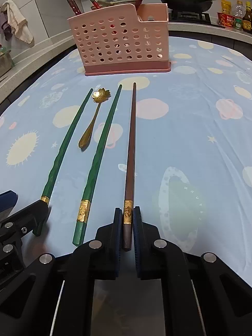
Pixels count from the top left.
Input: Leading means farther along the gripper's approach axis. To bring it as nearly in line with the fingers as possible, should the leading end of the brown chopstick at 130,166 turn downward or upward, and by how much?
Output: Turn it 44° downward
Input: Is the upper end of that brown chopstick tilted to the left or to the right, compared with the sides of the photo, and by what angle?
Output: 3° to the right
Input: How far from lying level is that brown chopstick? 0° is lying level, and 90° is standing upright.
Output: 0°
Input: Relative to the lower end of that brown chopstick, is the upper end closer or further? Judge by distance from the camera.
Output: Further
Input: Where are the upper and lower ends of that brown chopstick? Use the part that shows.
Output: 134,82 and 126,250
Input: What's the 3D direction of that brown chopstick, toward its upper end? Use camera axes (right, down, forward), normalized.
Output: x=0.06, y=-0.83, z=0.55
